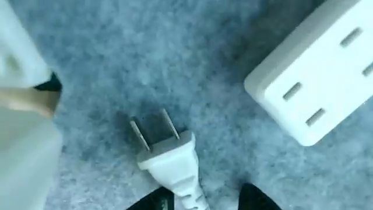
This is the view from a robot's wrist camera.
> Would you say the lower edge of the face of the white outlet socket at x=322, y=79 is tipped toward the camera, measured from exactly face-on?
No.
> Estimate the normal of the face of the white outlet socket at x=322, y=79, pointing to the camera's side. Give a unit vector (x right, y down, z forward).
[0.02, 0.30, -0.95]
